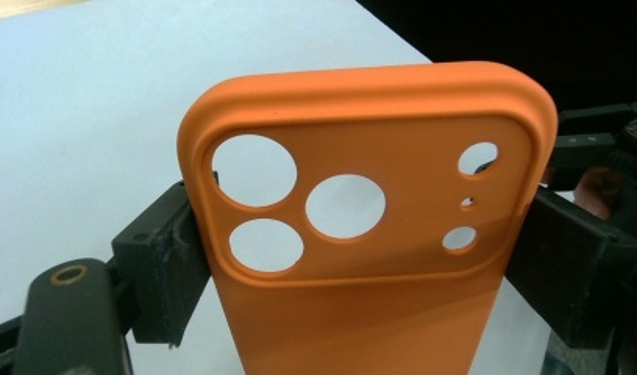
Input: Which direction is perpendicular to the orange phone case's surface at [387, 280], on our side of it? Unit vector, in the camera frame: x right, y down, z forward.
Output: x=0.01, y=0.48, z=-0.88
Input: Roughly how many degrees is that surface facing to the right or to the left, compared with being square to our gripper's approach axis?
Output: 0°
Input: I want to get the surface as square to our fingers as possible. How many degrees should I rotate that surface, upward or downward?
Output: turn it 11° up
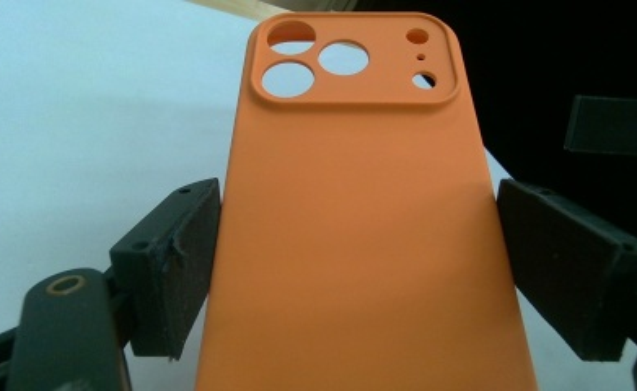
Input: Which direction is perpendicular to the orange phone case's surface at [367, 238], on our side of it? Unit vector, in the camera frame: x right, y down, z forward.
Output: x=-0.03, y=-0.44, z=-0.90
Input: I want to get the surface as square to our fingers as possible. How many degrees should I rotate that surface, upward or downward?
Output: turn it 43° down
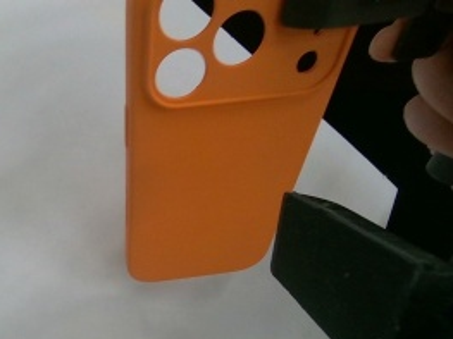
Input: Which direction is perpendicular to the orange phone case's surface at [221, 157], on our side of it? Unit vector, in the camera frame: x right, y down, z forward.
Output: x=0.38, y=0.60, z=-0.70
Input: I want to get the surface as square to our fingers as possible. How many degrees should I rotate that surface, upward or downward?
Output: turn it 25° up
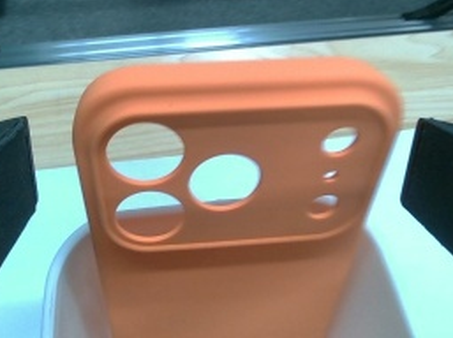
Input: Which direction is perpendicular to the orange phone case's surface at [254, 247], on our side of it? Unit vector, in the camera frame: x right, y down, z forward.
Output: x=0.15, y=0.66, z=-0.74
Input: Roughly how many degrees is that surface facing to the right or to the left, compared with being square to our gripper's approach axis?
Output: 3° right
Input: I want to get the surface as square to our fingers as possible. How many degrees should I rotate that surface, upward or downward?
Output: turn it 17° up
